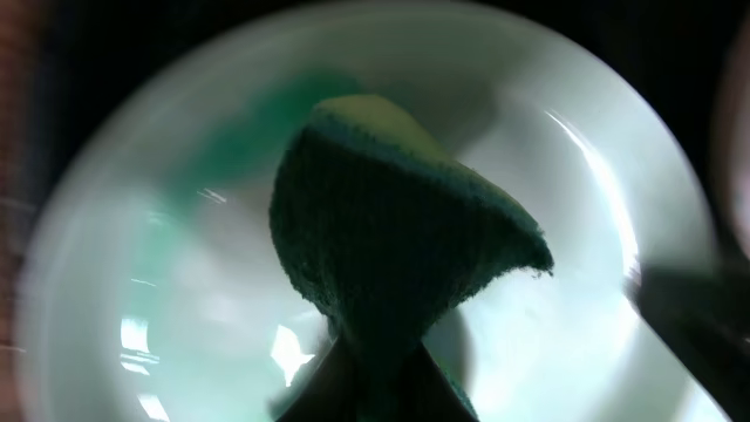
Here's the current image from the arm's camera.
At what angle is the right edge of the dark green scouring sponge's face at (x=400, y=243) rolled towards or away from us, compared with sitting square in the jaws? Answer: towards by 6°
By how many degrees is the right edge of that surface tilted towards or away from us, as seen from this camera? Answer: towards by 3°
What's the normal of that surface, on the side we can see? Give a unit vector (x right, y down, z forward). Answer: x=-0.12, y=0.06, z=-0.99
